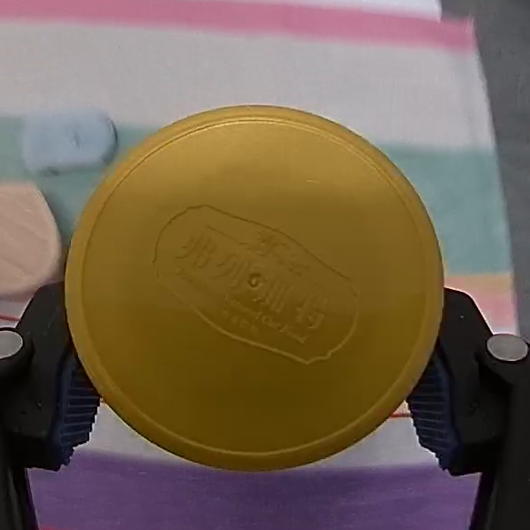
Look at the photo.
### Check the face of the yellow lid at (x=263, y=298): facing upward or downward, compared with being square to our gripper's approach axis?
upward

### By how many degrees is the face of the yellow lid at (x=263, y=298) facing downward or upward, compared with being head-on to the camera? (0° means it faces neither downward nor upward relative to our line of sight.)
0°

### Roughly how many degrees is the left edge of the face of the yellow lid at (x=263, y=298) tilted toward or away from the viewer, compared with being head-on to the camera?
toward the viewer by 1°

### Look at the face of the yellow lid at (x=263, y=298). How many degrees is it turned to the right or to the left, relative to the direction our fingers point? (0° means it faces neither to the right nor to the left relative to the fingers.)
to the left by 1°

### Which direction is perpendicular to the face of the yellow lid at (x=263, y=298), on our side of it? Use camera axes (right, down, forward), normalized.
[0.03, -0.07, -1.00]

